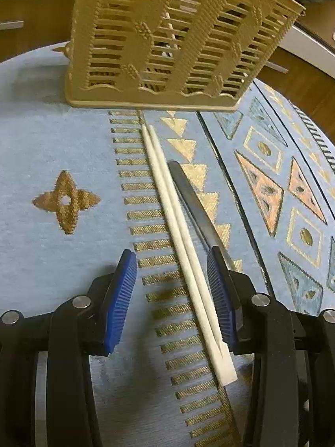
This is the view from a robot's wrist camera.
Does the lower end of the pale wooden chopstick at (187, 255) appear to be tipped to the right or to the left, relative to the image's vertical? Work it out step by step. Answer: Ends: lower (229, 384); upper (145, 124)
Result: Right
